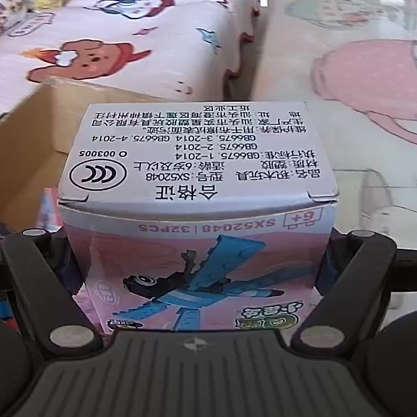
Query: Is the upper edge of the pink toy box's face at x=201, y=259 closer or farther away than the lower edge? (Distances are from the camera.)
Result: closer
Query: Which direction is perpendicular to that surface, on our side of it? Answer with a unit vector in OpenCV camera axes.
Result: [0.07, 0.66, -0.74]
